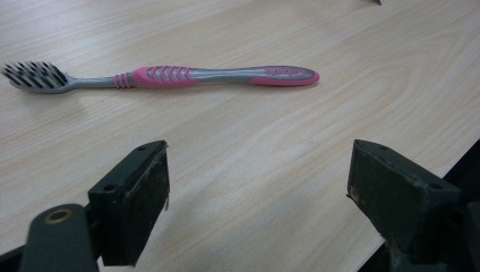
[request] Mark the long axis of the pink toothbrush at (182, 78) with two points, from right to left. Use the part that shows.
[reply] (319, 73) and (5, 84)
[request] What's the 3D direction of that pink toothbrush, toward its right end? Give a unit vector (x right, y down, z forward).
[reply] x=0.99, y=-0.05, z=0.09
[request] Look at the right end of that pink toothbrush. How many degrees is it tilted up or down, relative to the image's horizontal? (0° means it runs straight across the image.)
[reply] up by 2 deg
